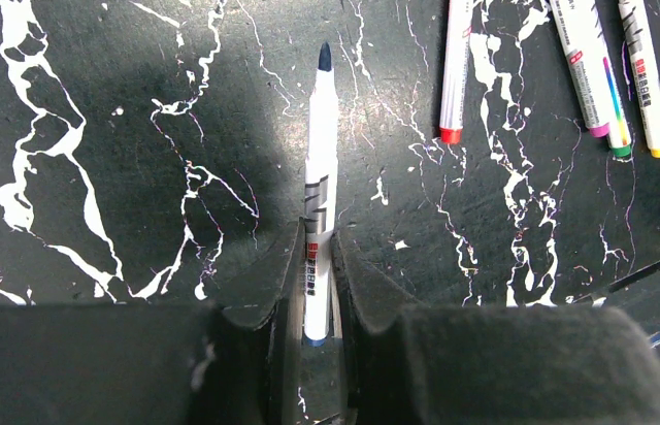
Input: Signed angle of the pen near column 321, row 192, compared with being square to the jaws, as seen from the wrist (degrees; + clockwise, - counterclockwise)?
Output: 2
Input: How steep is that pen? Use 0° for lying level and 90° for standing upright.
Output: 17 deg
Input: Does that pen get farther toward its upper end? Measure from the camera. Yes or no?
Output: No
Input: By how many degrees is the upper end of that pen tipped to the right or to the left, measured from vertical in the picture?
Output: Right by 3 deg
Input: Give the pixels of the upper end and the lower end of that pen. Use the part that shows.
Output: column 327, row 42 and column 314, row 345
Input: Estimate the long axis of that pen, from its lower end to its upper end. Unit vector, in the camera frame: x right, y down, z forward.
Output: x=0.05, y=-0.76, z=-0.64
